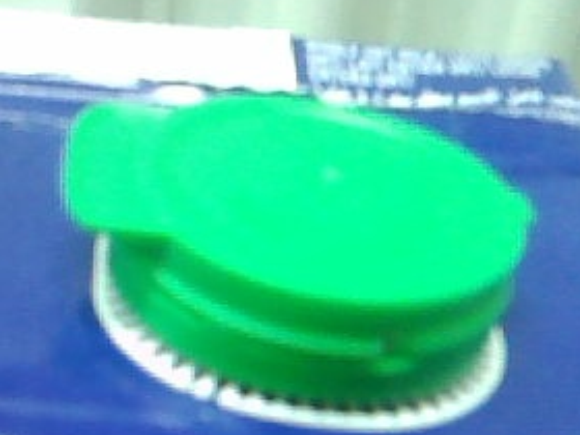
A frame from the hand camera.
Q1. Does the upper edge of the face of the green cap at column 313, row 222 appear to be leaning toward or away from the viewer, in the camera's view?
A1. Away

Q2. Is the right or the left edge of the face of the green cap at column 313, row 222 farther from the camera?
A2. Right

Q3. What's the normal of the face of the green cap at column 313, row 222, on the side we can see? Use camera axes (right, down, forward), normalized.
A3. x=0.17, y=-0.79, z=-0.59

